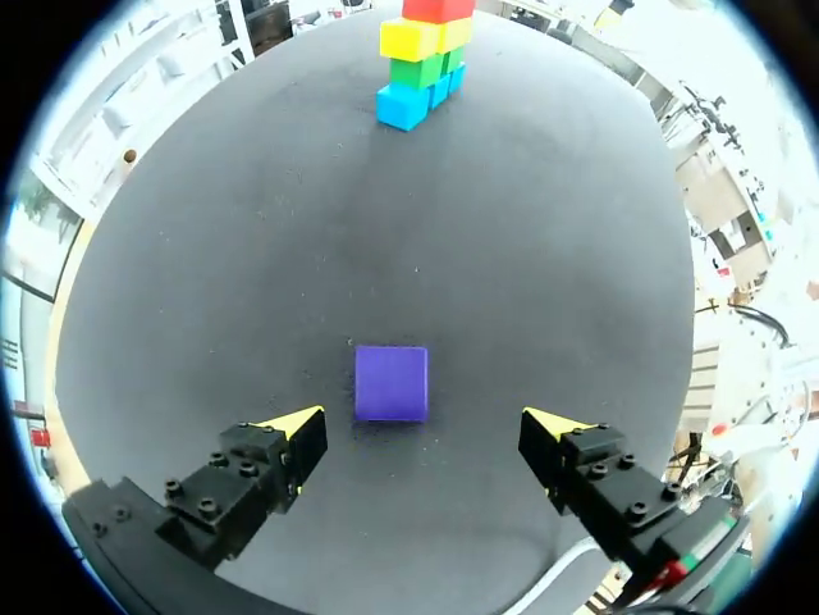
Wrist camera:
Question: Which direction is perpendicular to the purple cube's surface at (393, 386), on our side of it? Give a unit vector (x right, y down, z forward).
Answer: x=0.07, y=-0.25, z=-0.96

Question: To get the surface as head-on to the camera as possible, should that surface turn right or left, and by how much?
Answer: turn it 1 deg left

